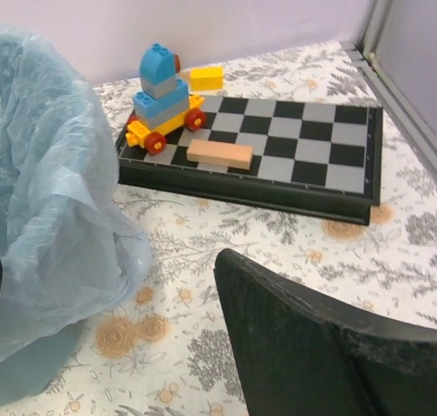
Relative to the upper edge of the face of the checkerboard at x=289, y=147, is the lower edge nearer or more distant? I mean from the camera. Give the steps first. Normal (right, down, forward): x=0.00, y=-0.60, z=-0.80
Result: nearer
